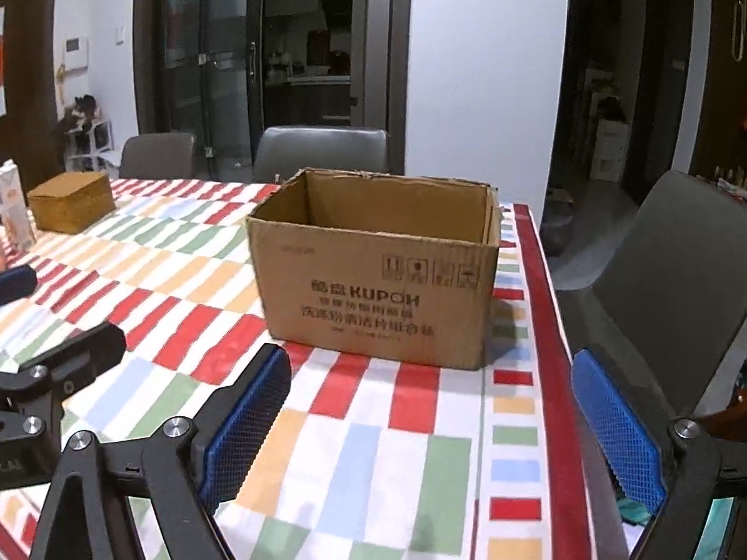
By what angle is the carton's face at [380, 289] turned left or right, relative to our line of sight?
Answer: 18° left
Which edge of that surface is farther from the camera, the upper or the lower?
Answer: lower
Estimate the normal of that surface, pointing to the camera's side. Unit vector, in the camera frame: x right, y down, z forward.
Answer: x=-0.26, y=0.57, z=-0.78
